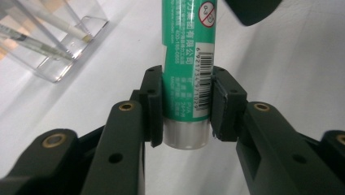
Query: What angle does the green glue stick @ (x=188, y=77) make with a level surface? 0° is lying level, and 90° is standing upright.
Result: 42 degrees
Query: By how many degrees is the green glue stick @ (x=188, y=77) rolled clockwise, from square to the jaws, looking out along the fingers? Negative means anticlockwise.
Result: 0
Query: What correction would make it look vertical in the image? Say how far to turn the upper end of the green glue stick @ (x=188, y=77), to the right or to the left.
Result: turn it to the left by 2 degrees
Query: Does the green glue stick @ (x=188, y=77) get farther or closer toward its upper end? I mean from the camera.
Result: closer
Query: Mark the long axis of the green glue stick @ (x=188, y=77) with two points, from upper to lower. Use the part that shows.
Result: (x=190, y=0) and (x=186, y=148)
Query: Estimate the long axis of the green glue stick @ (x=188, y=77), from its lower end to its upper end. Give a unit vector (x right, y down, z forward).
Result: x=0.01, y=-0.97, z=-0.24
